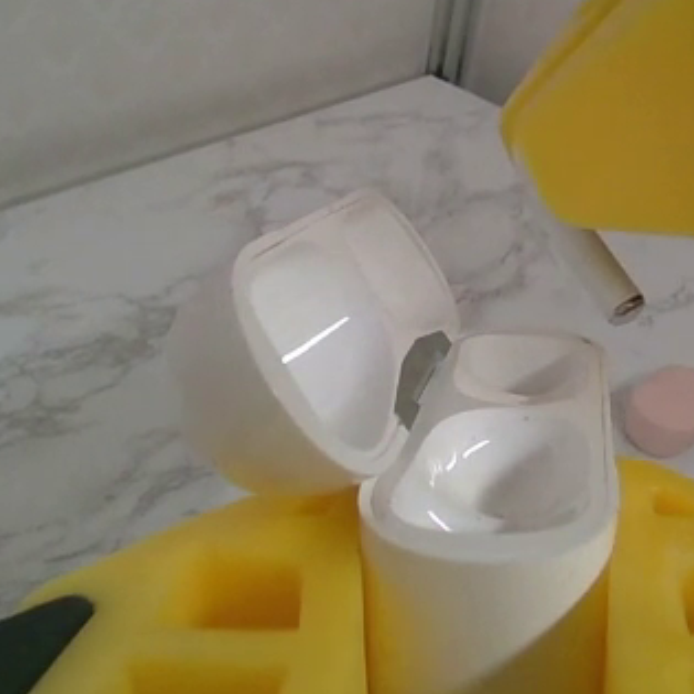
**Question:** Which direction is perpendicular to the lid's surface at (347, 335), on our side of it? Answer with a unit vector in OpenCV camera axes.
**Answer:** x=0.79, y=-0.47, z=-0.39

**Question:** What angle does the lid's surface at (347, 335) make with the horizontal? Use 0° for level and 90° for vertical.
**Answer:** 47 degrees

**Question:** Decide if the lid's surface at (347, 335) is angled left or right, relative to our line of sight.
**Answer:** right

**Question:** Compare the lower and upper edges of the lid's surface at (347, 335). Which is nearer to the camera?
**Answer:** the lower edge

